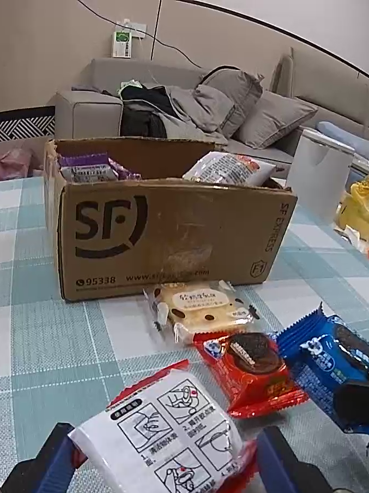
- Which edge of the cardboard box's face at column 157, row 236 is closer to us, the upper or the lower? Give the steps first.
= Normal (right, down, forward): x=0.36, y=0.51, z=-0.78
Result: the upper edge
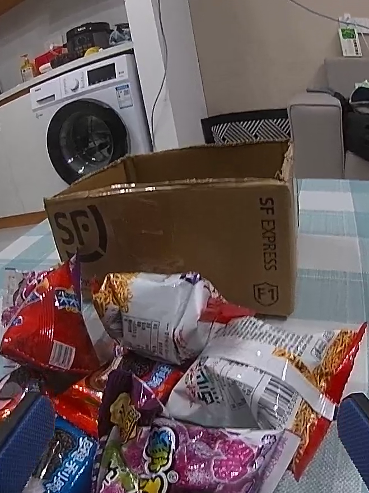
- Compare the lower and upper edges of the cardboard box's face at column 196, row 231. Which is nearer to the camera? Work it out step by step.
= Normal (right, down, forward): x=-0.35, y=0.48, z=-0.81
Result: the upper edge
